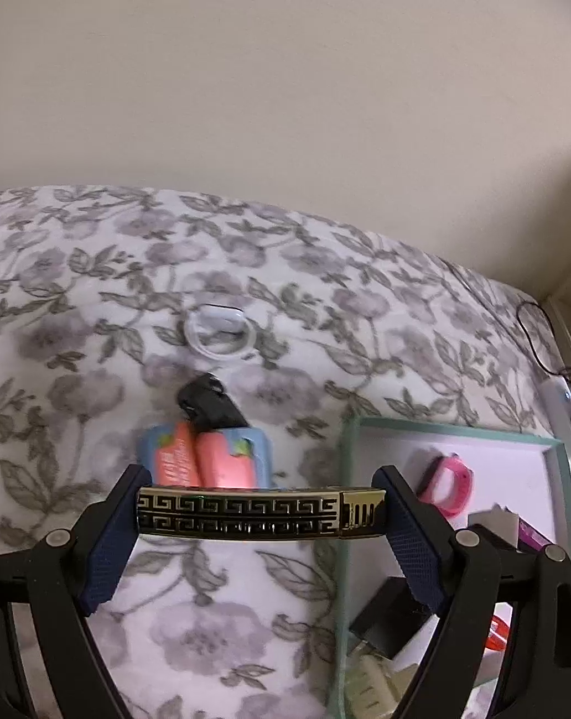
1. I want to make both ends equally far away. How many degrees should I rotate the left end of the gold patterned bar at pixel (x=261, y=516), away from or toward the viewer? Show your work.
Ends: left (x=137, y=509); right (x=385, y=511)
Axis, right to left (right, down, forward): (-0.99, -0.03, -0.11)
Result: Turn it 3 deg away from the viewer.
